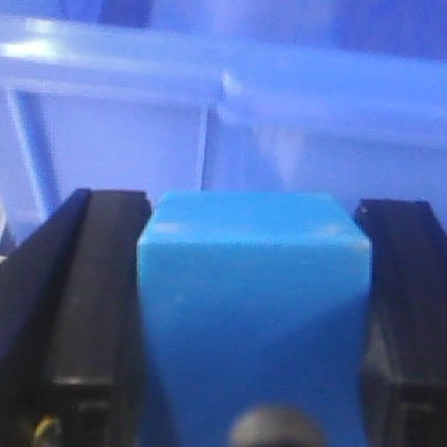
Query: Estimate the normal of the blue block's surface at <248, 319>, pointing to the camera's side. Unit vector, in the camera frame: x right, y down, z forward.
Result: (-0.01, 0.35, -0.94)
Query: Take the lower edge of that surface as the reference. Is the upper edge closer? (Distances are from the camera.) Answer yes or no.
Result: yes
